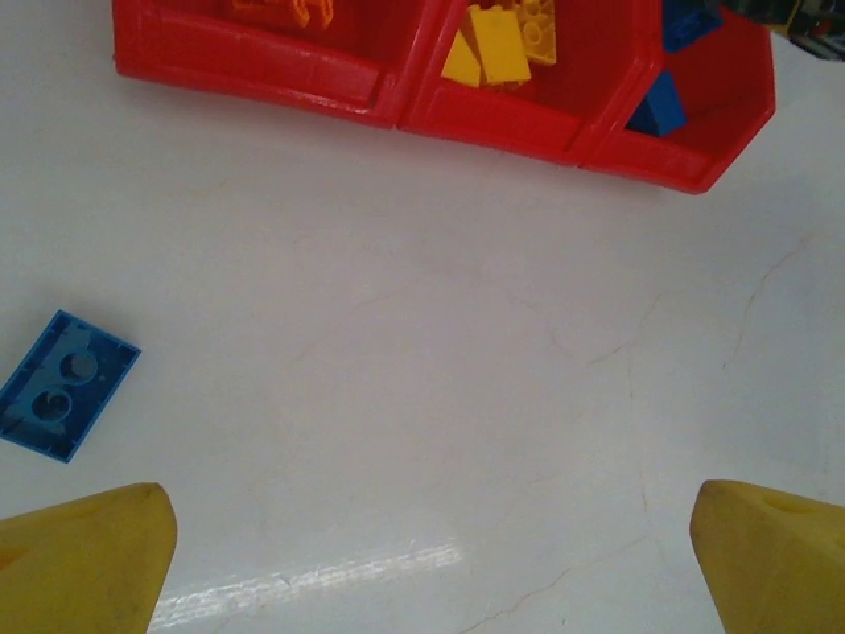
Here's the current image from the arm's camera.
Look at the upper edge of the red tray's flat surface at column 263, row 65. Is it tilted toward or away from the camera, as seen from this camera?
toward the camera

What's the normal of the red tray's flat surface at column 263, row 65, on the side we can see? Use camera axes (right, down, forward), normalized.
[0.35, 0.68, -0.65]

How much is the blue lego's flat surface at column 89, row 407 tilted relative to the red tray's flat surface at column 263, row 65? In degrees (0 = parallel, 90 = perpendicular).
47°

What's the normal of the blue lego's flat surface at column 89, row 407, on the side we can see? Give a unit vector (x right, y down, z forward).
[0.48, -0.07, -0.87]

